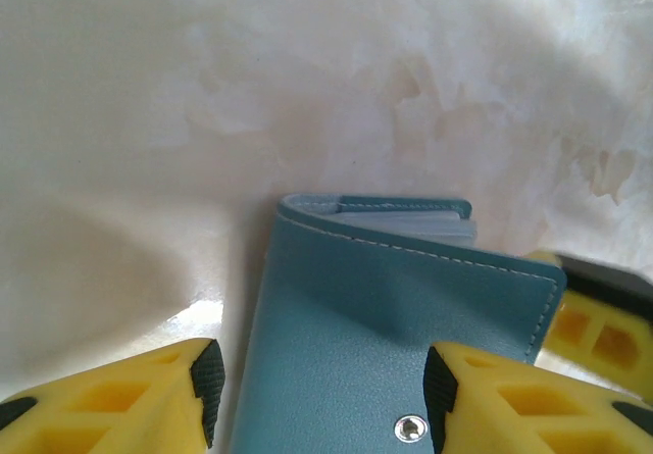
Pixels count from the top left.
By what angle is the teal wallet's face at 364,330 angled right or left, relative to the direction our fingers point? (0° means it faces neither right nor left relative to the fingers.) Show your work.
Normal (right, down, forward): [0.02, 0.28, -0.96]
Fingers: [-0.01, -0.47, 0.88]
Result: 1° right
